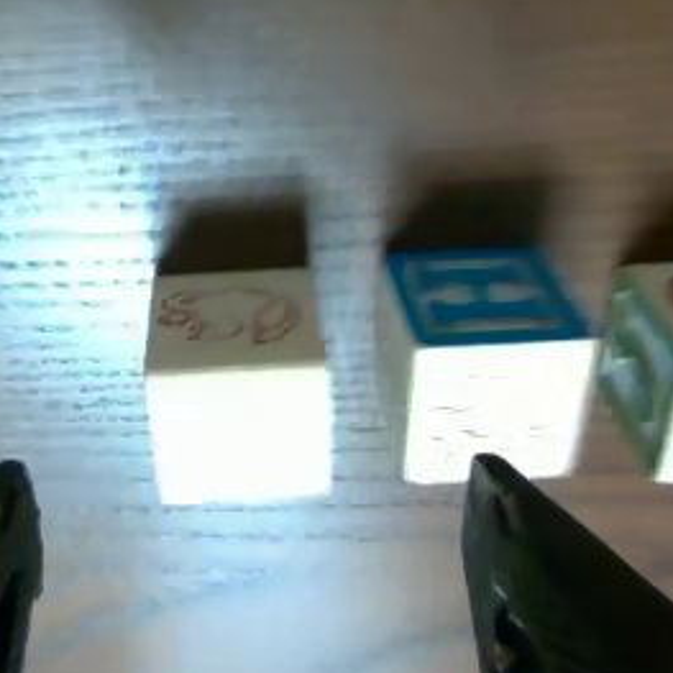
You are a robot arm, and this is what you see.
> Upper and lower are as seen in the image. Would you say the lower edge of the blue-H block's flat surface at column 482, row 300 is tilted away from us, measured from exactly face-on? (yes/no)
no
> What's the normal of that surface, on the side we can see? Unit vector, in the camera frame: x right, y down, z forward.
x=0.04, y=-0.79, z=-0.61
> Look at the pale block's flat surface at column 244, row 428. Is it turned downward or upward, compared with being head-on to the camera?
down
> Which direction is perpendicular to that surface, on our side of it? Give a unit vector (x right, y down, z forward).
x=0.12, y=0.51, z=-0.85
